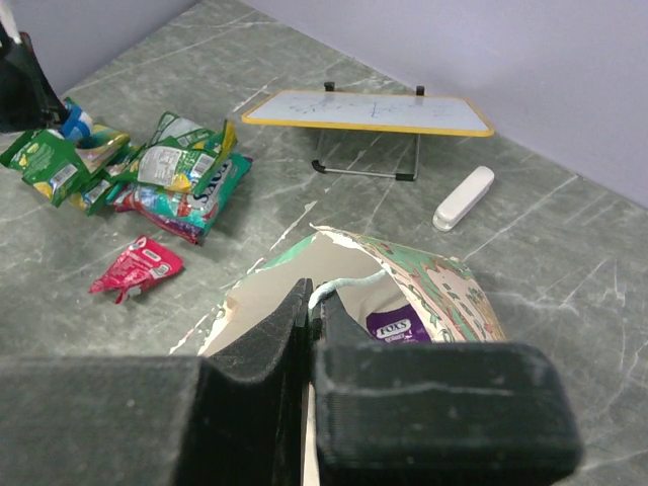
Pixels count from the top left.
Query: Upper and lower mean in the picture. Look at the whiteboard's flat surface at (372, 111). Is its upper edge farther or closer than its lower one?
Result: farther
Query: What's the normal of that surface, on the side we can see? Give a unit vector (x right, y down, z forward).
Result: [0.01, -0.86, -0.51]
